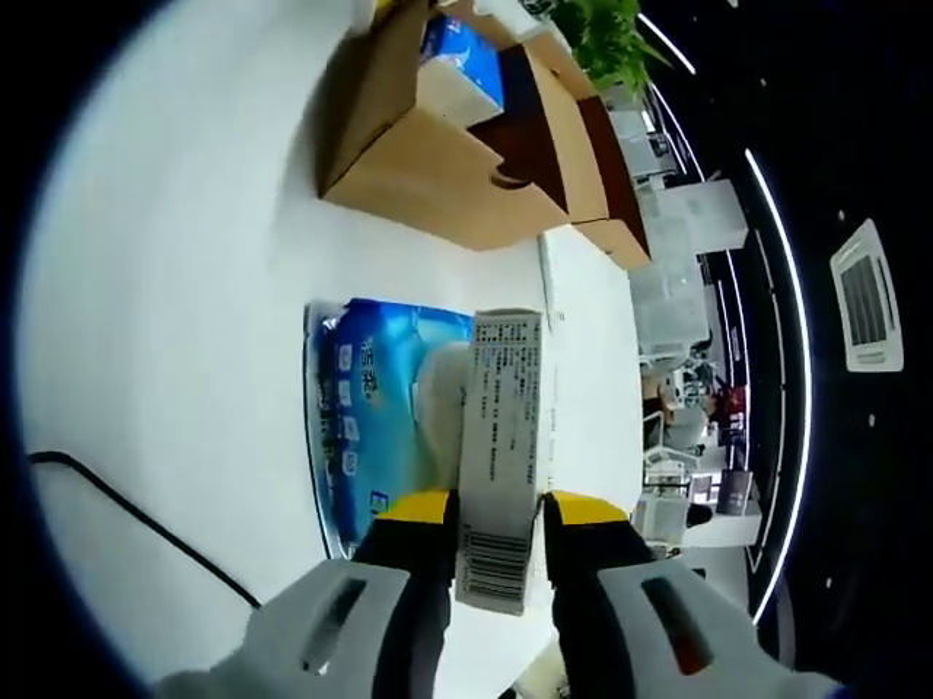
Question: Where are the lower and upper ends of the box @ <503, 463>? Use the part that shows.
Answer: <488, 612> and <514, 310>

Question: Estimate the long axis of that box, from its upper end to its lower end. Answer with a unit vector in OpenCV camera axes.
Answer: x=-0.09, y=0.97, z=-0.23

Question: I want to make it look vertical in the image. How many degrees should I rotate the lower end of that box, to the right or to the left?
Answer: turn it 5° to the right

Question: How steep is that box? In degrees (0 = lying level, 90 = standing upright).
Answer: 1°

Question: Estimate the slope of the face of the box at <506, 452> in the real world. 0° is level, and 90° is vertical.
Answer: 56°

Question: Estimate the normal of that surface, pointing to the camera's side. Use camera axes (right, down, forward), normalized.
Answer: x=-0.15, y=-0.24, z=-0.96

